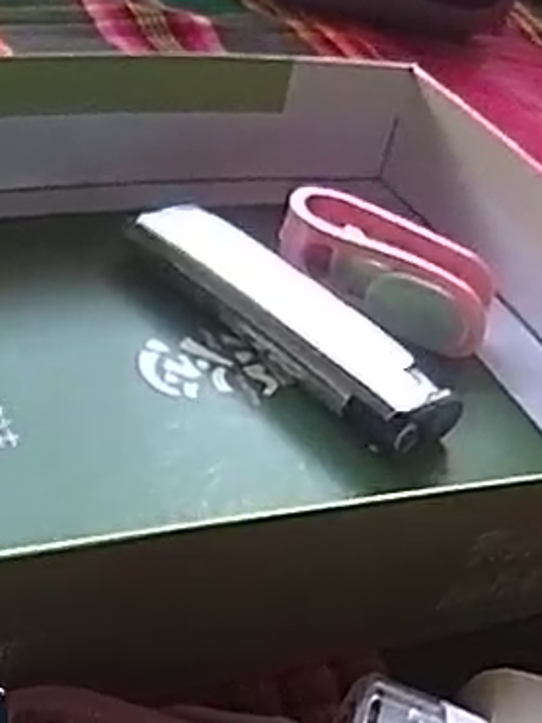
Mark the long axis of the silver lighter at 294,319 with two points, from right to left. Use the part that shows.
440,441 and 143,205

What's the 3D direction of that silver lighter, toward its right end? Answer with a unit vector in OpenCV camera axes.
x=0.67, y=0.56, z=-0.49

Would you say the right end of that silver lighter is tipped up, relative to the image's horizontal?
No

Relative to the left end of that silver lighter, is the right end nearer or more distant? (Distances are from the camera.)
Nearer

